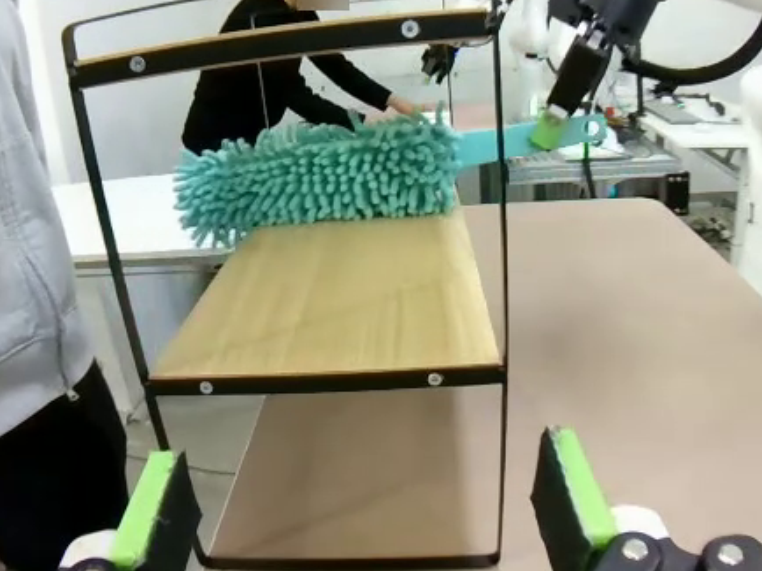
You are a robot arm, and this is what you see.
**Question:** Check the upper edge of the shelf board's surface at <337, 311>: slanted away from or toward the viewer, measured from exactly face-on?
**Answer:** away

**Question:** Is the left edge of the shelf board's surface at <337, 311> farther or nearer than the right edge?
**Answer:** farther

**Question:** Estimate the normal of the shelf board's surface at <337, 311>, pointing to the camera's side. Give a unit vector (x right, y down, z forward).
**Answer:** x=-0.09, y=-0.91, z=-0.41

